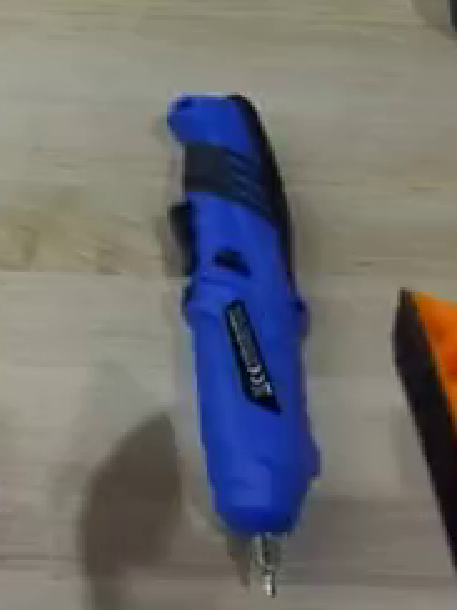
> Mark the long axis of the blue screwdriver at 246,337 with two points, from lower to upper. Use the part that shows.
271,593 and 222,91
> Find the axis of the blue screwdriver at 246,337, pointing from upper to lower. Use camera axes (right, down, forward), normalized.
x=0.08, y=0.95, z=-0.31
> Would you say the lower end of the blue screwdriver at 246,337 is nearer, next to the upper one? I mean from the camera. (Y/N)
Y
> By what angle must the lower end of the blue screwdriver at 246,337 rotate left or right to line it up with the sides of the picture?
Turn it left by 5°
